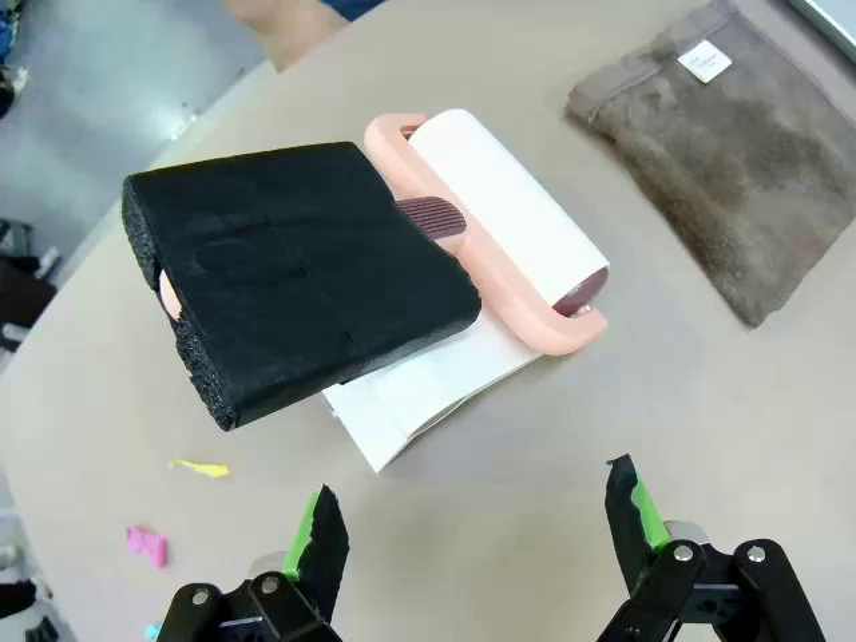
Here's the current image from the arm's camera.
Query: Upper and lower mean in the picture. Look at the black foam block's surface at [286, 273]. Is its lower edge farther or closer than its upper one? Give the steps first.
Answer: Normal (right, down, forward): (0.45, -0.57, -0.69)
Result: closer
